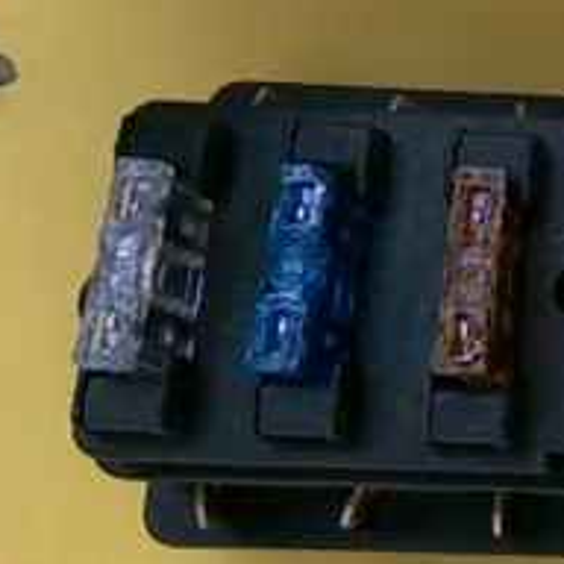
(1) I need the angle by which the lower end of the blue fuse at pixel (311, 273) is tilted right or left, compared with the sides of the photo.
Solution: left by 6 degrees
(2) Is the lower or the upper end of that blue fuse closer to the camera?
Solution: lower
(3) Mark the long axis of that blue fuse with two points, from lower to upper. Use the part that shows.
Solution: (299, 382) and (322, 166)
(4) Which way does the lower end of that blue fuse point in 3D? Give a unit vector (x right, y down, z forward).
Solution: [-0.09, 0.99, -0.14]
